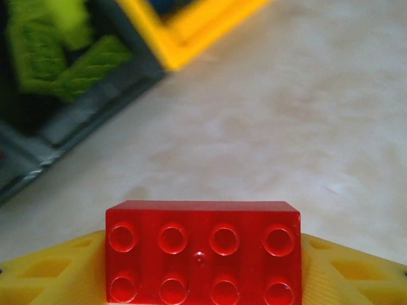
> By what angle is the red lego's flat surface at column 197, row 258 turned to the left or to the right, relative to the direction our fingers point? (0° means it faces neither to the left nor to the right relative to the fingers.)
6 degrees left
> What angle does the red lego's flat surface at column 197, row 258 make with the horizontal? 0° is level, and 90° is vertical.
8 degrees
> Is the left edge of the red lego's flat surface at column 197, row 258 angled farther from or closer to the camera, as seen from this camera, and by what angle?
7 degrees farther
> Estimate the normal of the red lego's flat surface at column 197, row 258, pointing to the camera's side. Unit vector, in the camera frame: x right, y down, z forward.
[-0.08, -0.05, -1.00]
